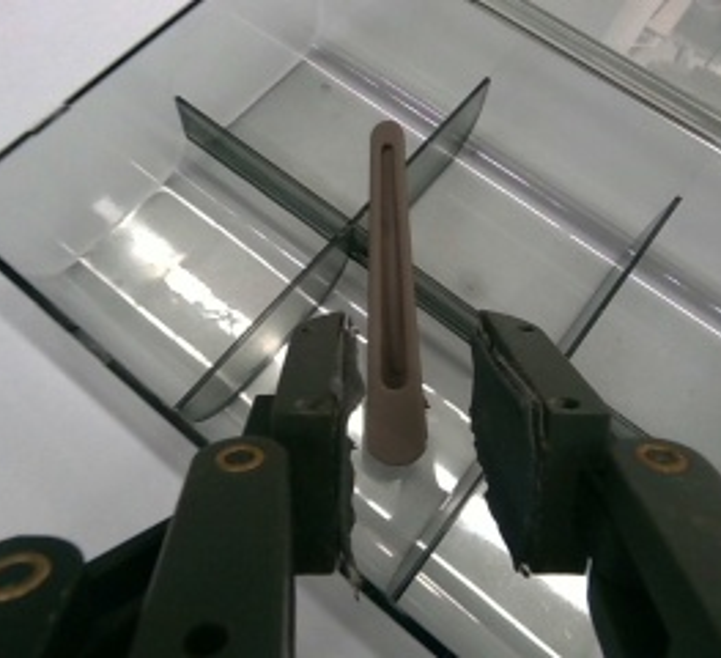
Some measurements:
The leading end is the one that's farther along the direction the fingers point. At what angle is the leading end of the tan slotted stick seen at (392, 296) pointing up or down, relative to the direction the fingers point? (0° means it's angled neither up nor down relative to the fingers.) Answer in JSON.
{"direction": "up", "degrees": 65}
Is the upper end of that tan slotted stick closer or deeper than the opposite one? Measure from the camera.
Deeper.
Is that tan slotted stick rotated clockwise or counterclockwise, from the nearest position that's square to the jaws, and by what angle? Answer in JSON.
{"direction": "counterclockwise", "degrees": 2}
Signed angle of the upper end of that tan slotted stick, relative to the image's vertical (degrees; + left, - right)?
2
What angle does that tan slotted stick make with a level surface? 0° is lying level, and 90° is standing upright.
12 degrees.
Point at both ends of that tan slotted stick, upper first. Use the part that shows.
(386, 121) and (397, 467)
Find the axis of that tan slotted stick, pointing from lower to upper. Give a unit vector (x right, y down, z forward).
[-0.03, -0.99, 0.13]
